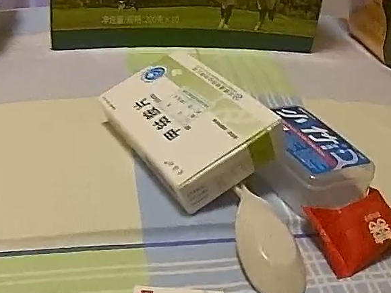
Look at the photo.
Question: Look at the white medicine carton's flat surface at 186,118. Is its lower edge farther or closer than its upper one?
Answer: closer

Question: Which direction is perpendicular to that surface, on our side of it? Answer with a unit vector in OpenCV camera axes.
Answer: [-0.28, -0.69, -0.67]

